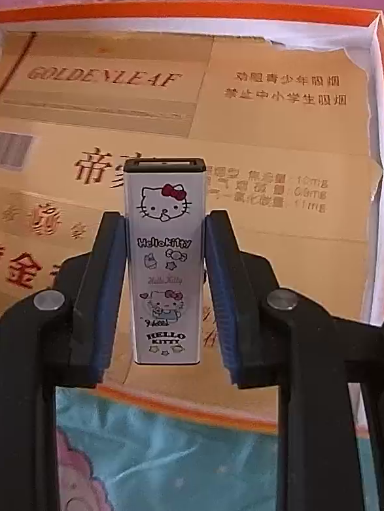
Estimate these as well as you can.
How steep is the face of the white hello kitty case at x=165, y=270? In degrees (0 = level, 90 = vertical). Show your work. Normal (right, down, forward): (0.02, 0.30, -0.96)
Up: (-0.15, -0.28, -0.95)
Result: 35°
